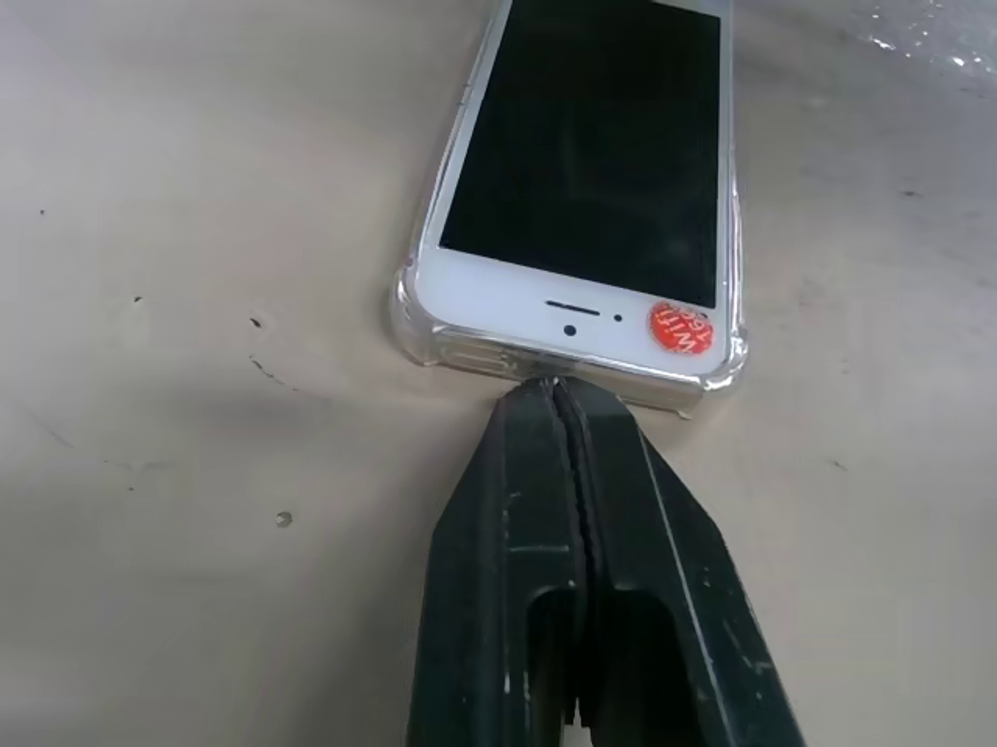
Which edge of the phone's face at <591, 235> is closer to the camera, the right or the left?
left
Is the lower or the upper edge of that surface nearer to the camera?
lower
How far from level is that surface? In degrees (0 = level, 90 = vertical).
4 degrees
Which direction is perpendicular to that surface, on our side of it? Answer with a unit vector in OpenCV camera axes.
(0.12, -0.45, -0.88)
